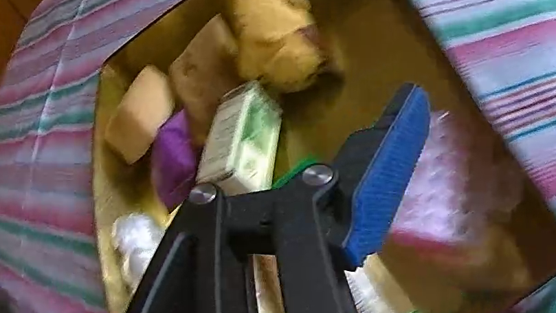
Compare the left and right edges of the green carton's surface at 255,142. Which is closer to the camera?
the left edge
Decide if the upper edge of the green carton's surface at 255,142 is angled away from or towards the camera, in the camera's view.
away from the camera
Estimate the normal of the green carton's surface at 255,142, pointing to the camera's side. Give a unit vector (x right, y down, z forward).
x=0.69, y=-0.30, z=-0.66
